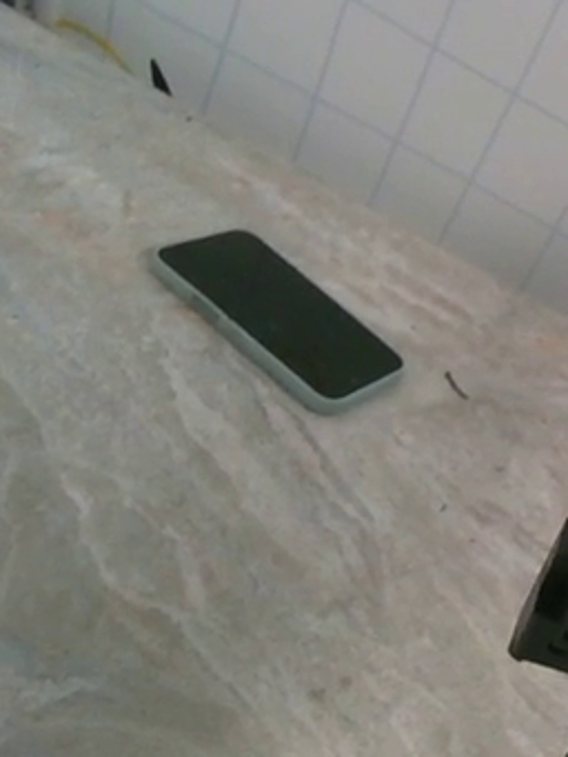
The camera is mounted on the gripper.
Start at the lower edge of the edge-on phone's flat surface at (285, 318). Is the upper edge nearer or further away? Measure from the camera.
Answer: further away
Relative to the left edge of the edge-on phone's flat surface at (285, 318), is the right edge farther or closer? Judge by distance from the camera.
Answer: farther
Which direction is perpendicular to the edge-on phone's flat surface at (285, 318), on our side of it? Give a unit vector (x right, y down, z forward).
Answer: [0.22, -0.69, -0.69]
